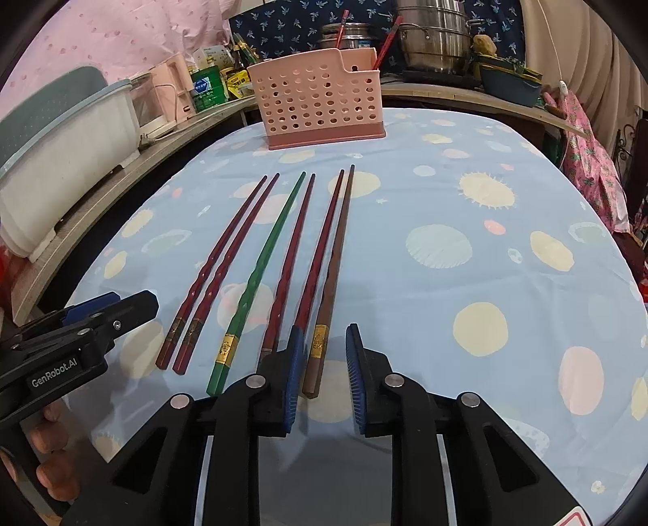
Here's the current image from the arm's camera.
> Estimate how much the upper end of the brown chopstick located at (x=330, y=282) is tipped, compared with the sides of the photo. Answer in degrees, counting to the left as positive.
-11
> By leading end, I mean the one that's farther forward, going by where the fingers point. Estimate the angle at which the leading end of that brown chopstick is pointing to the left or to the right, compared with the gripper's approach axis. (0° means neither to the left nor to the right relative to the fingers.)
11° right.
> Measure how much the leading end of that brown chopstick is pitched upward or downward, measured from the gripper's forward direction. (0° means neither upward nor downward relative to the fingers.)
34° up.
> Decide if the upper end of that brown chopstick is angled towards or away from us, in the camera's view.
Away.
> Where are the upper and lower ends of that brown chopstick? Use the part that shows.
(x=353, y=165) and (x=307, y=398)
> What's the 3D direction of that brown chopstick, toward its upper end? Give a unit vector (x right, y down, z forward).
(0.17, -0.72, 0.68)
